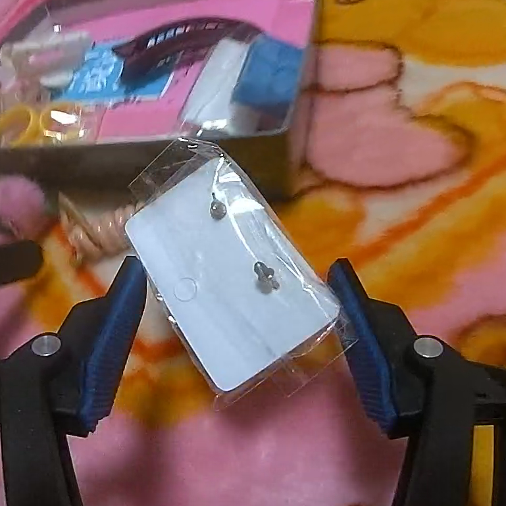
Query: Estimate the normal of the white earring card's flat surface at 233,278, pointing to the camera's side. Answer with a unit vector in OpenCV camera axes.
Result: [-0.24, -0.29, -0.93]
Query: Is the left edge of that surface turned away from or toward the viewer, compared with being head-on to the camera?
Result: away from the viewer
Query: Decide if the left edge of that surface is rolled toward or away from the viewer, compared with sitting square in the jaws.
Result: away from the viewer
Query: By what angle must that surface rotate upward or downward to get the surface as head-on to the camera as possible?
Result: turn it downward by 14°
